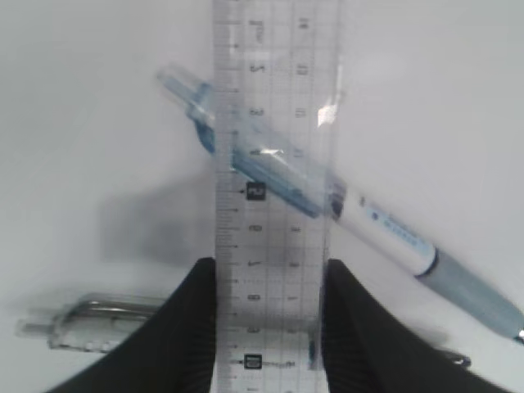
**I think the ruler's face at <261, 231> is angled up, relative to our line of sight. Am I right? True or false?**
false

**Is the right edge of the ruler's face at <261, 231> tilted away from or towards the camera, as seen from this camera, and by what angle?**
towards by 4 degrees

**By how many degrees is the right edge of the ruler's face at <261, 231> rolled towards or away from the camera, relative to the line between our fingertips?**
towards by 3 degrees

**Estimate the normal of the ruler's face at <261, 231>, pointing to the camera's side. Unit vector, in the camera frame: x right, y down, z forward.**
x=-0.06, y=0.26, z=-0.96

